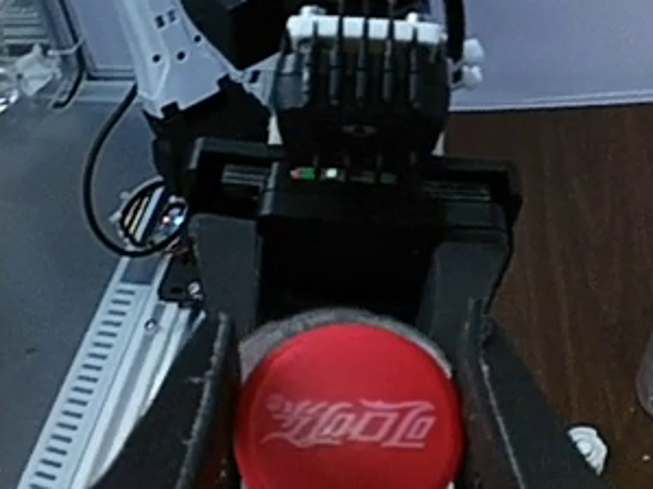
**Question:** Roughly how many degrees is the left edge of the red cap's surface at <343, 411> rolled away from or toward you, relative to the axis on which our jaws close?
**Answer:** 1 deg toward

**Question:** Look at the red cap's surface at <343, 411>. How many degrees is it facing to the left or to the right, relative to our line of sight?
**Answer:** 0 deg

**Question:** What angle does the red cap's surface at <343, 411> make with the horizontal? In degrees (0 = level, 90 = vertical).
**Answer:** 26 deg

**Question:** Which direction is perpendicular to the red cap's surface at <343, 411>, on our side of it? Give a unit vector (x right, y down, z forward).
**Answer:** (-0.02, -0.26, -0.97)

